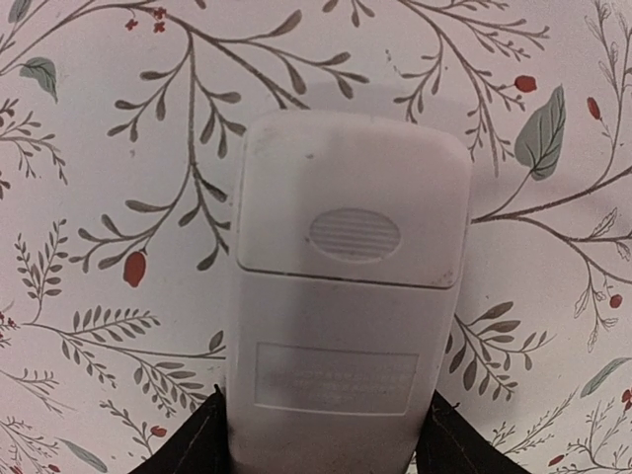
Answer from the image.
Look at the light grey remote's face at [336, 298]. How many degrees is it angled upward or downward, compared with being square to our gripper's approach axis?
18° up
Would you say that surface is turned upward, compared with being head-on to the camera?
no
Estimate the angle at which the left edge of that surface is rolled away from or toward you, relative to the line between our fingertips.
0°
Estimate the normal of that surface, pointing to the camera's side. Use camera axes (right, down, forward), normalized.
[-0.01, 0.14, -0.99]
